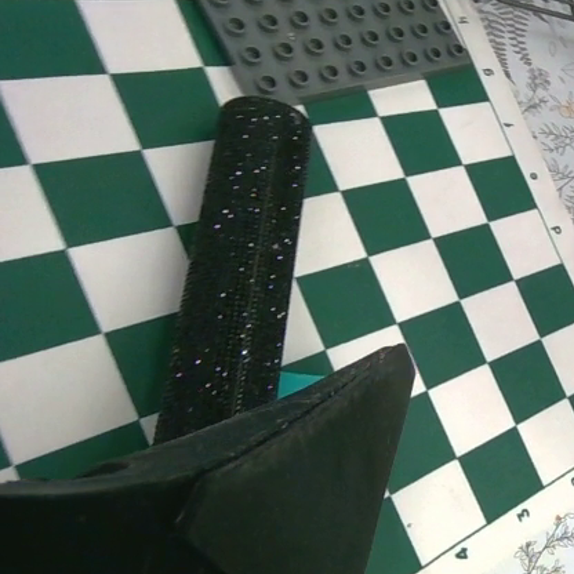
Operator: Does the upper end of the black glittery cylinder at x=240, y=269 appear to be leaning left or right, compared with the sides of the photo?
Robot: Right
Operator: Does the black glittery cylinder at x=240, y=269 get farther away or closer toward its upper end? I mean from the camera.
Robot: Farther away
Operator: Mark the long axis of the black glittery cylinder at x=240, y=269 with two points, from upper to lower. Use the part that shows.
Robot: x=269, y=99 and x=211, y=445
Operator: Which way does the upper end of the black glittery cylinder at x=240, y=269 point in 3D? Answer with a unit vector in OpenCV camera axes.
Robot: x=0.12, y=-0.95, z=0.30
